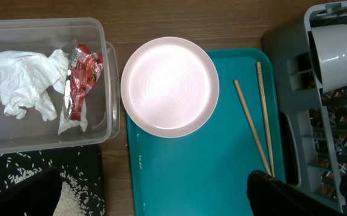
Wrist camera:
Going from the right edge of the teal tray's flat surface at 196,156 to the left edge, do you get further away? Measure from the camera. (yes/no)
No
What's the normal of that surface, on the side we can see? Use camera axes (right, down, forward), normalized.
[0.16, -0.04, -0.99]
